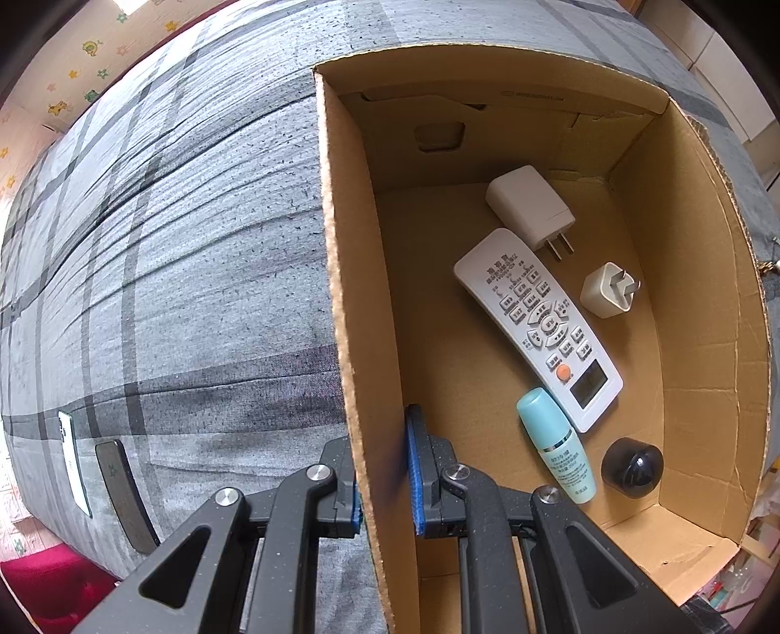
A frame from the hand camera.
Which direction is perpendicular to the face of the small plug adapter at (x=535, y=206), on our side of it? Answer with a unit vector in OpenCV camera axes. [-0.14, -0.15, -0.98]
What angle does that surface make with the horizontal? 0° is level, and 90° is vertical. 1 degree.
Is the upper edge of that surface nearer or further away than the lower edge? Further away.
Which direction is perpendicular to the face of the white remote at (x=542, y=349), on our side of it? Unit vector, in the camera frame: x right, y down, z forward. [-0.04, -0.10, -0.99]
